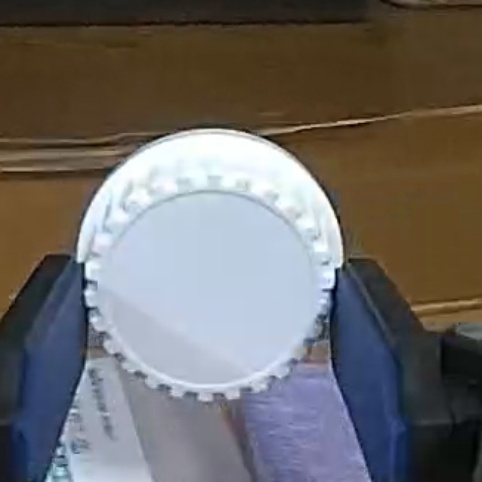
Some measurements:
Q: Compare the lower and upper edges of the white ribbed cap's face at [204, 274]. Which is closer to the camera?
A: the upper edge
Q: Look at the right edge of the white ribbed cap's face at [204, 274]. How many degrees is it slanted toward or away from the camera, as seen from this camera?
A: 1 degree away from the camera
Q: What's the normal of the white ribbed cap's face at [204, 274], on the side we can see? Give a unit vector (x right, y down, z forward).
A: [0.05, 0.19, -0.98]
